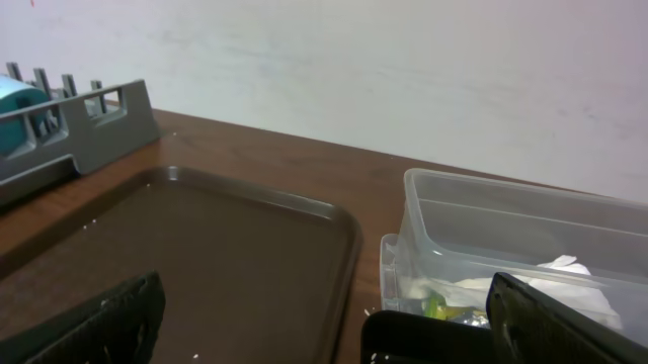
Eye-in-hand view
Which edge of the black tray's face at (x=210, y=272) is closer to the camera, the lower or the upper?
lower
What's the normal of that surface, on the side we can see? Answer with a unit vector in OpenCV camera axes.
x=0.13, y=-0.86, z=-0.49
